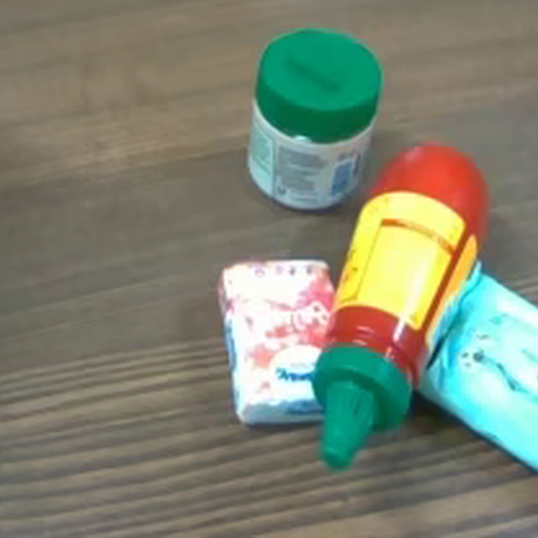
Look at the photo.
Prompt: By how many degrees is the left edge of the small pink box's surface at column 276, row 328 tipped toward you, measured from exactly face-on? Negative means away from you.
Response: 8

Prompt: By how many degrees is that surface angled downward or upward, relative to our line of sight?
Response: up by 29 degrees

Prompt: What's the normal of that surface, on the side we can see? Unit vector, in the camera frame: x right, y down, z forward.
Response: [0.11, -0.53, -0.84]

